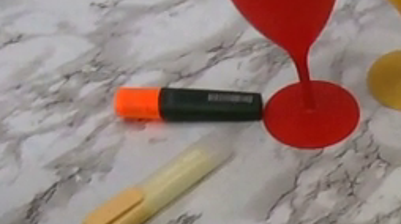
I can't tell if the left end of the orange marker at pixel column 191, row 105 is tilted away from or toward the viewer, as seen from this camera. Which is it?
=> Away.
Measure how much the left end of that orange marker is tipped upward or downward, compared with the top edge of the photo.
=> Up by 1 degree.
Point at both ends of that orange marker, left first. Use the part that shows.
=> column 114, row 103 and column 263, row 106
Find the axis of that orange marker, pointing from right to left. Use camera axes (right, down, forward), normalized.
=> (-0.97, 0.05, 0.25)
